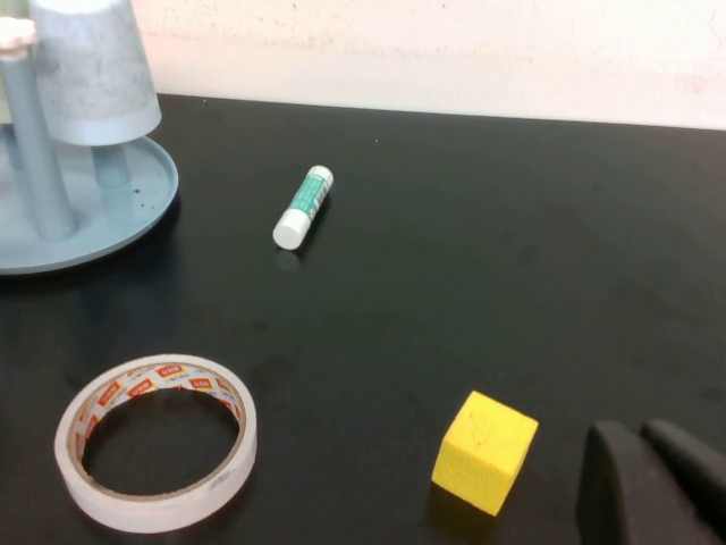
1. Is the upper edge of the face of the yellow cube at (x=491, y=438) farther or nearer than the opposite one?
Farther.
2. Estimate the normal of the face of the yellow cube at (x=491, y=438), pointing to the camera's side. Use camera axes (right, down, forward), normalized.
(0.12, -0.76, -0.64)
